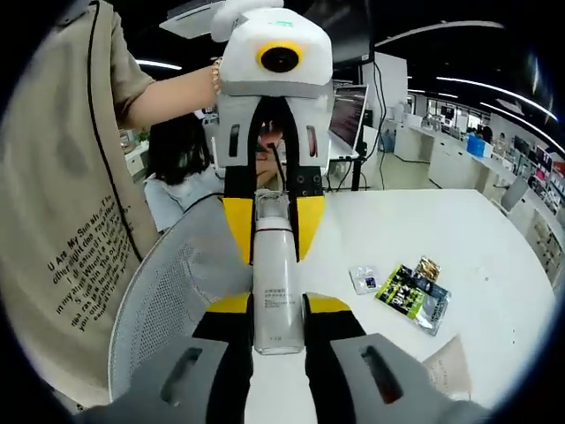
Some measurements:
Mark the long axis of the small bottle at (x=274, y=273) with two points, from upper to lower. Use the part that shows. (x=271, y=191) and (x=278, y=354)
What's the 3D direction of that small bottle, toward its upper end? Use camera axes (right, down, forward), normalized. [-0.06, -0.78, 0.62]
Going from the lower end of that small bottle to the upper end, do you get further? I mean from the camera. yes
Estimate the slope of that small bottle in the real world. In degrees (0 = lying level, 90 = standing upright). 18 deg
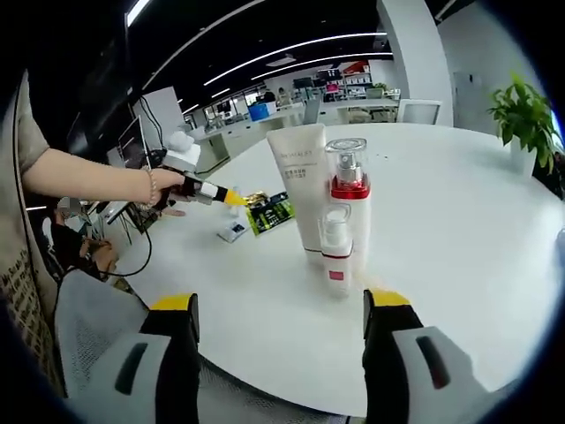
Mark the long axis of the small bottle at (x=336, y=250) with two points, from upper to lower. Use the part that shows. (x=331, y=204) and (x=340, y=296)
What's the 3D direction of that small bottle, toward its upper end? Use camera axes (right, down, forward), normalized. [-0.25, -0.87, -0.44]
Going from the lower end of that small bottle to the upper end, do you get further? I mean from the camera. no
